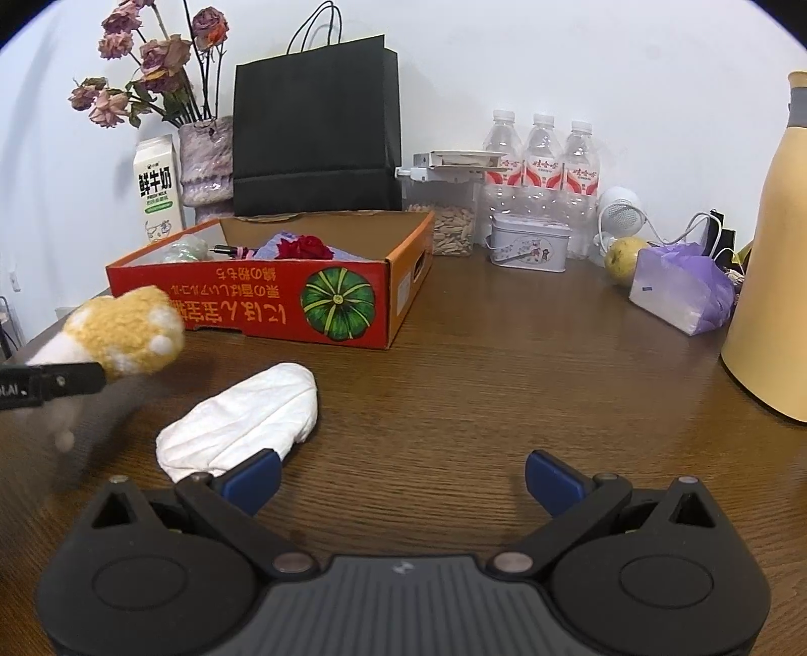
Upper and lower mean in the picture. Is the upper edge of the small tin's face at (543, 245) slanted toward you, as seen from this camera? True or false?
true
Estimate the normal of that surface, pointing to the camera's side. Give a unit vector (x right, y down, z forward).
[-0.11, 0.40, -0.91]
